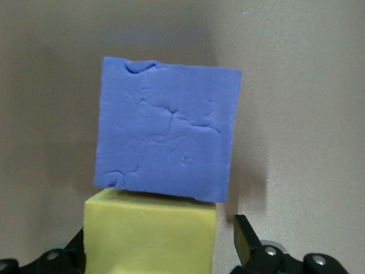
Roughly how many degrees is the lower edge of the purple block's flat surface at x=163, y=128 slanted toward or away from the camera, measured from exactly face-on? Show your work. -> Normal (right, down, forward): [-0.10, 0.07, -0.99]
Result: 2 deg away from the camera
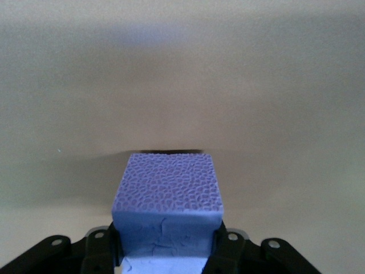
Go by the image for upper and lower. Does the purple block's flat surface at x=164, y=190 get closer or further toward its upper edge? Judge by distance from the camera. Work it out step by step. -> Normal (right, down, forward): [0.04, -0.89, -0.46]
Result: further
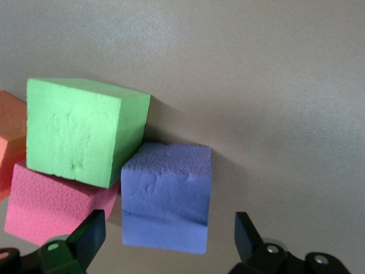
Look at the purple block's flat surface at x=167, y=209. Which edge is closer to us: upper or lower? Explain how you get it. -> Normal (right, down, forward): [-0.11, 0.24, -0.96]
Result: the upper edge
